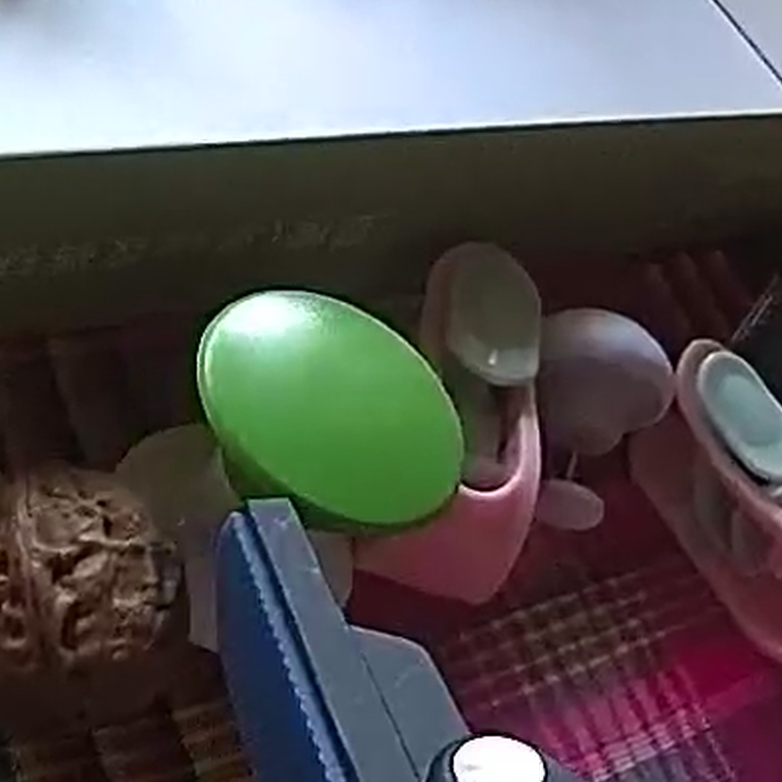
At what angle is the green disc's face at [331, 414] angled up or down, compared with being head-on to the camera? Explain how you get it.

Normal (right, down, forward): [0.41, -0.54, -0.74]
Result: 34 degrees up.

